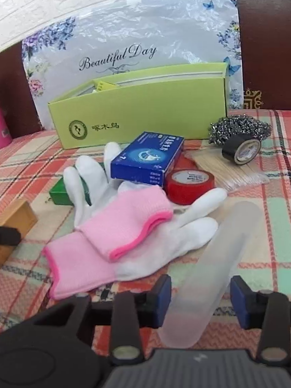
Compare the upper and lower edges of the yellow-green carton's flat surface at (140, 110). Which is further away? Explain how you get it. Normal (right, down, forward): x=-0.28, y=0.63, z=-0.72
Result: The lower edge
